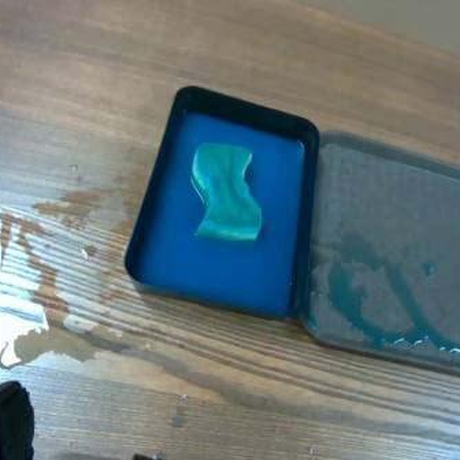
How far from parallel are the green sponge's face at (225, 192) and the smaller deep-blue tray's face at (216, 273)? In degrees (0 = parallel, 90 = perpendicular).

1°

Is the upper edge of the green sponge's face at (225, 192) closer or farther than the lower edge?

farther

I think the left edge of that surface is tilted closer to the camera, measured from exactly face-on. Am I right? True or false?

true

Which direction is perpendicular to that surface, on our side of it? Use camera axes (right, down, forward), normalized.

(0.17, -0.45, -0.88)

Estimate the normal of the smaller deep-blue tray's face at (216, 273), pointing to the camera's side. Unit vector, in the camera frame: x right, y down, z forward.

(0.19, -0.46, -0.87)

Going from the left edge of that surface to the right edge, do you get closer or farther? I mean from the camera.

farther

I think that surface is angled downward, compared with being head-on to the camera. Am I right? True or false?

false

